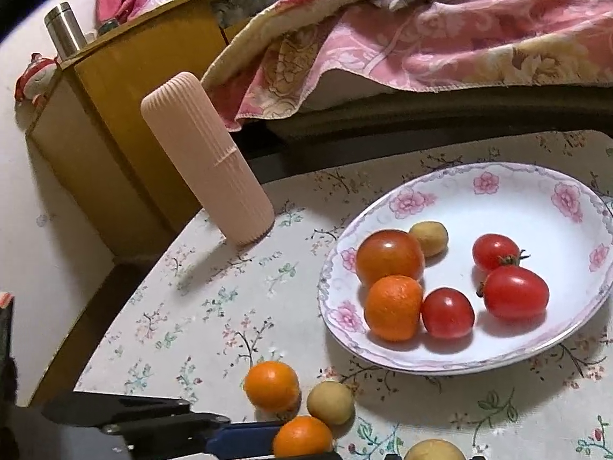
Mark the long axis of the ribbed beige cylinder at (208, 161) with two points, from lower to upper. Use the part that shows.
(258, 239) and (163, 83)
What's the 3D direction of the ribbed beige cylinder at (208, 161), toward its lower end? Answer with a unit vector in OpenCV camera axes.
(0.43, 0.76, 0.50)
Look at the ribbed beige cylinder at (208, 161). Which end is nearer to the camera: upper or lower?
upper
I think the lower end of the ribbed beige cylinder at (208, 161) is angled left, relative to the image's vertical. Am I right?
nope
